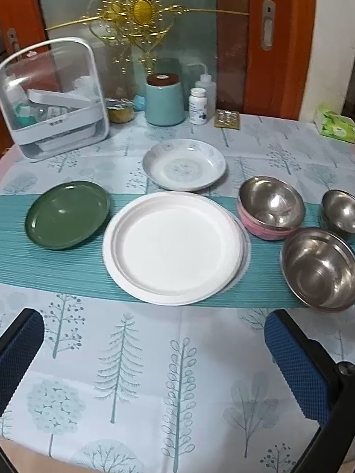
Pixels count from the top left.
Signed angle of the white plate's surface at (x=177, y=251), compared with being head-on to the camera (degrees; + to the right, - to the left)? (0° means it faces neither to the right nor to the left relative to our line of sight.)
-1

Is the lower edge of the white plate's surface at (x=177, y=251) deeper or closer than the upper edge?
Closer.

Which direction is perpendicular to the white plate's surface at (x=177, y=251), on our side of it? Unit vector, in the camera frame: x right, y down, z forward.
x=-0.01, y=-0.61, z=-0.79

